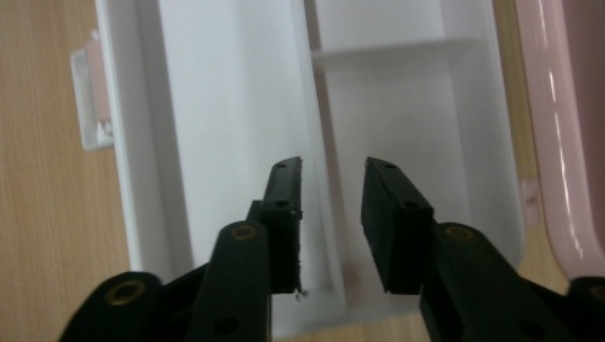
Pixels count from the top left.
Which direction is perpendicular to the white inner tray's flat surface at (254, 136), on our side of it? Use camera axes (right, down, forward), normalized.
(0.05, 0.01, -1.00)
